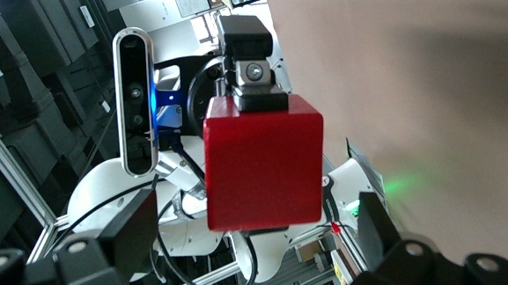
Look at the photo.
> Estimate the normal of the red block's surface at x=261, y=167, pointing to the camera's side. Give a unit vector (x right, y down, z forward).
x=-0.01, y=0.35, z=-0.94
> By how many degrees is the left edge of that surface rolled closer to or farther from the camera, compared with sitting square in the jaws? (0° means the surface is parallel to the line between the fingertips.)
4 degrees closer to the camera
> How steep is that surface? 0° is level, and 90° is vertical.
81 degrees
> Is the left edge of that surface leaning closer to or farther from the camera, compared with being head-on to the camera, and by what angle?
1 degree closer to the camera
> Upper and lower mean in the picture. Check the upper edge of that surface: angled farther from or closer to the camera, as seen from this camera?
Closer to the camera
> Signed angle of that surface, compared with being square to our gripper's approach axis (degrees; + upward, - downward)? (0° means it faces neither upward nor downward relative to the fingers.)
-3
